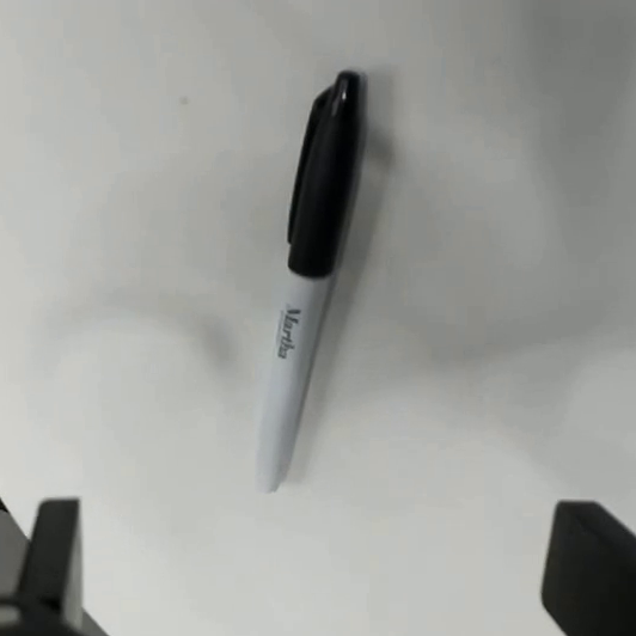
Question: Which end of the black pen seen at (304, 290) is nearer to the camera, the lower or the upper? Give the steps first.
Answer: Ends: upper (346, 70); lower (266, 492)
Axis, lower to upper (right, down, forward): x=0.16, y=-0.83, z=-0.54
Result: The upper end.

